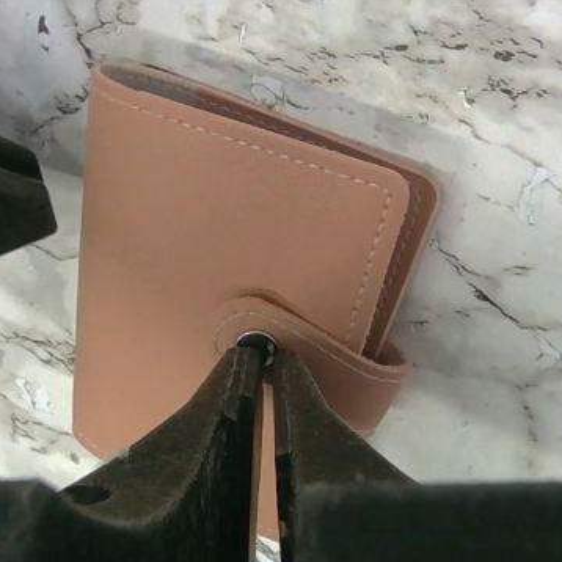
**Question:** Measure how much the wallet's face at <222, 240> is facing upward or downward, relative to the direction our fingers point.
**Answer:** up by 26 deg

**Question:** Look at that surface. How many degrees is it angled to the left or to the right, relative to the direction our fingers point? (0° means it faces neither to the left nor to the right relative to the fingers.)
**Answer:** left by 26 deg

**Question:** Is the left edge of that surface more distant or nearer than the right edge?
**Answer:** more distant

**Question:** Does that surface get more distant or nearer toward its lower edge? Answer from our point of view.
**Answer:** more distant

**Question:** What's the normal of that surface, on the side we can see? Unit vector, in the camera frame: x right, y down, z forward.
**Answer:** [-0.42, 0.37, -0.83]

